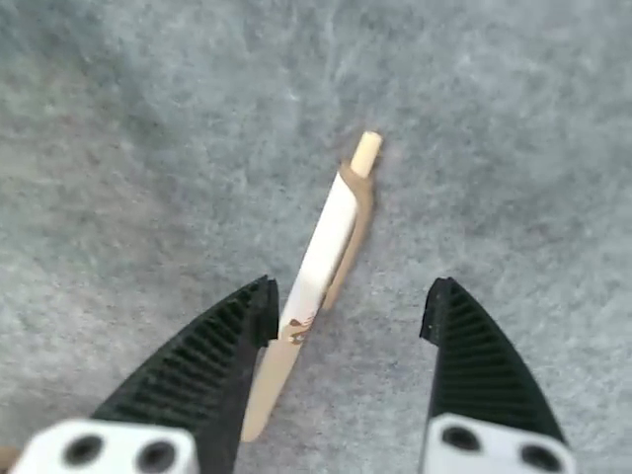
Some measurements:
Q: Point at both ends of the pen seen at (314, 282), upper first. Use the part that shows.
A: (380, 135) and (244, 441)
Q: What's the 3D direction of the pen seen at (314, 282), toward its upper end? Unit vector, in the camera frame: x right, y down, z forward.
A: (0.33, -0.80, -0.50)
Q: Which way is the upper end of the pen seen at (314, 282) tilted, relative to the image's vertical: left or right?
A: right
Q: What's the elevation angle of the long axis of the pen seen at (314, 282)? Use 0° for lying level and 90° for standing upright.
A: 0°
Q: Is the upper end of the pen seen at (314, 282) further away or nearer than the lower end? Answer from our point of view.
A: nearer
